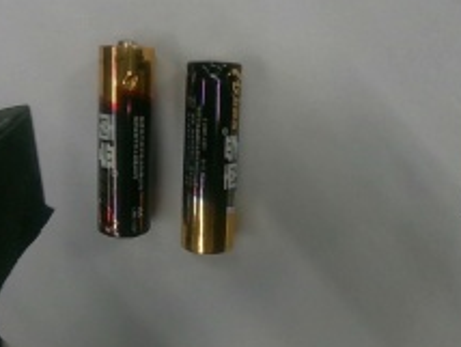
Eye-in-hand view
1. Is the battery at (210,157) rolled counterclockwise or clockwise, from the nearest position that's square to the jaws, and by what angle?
clockwise by 3°
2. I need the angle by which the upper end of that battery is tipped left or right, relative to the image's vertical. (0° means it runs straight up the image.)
right by 3°
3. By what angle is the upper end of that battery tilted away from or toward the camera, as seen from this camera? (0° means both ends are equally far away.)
toward by 12°
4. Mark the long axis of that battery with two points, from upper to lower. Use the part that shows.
(216,62) and (205,253)
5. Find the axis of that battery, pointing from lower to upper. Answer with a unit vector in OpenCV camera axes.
(0.06, -0.97, -0.23)
